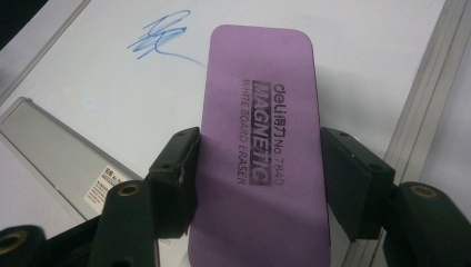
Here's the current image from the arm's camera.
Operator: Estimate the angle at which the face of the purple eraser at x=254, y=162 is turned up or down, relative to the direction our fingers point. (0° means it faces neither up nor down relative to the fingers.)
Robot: up by 36 degrees
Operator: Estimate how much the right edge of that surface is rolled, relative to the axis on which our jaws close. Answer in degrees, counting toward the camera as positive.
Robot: 2
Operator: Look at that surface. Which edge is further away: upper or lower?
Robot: upper
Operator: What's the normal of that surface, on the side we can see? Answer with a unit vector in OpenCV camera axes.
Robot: (-0.02, -0.31, -0.95)
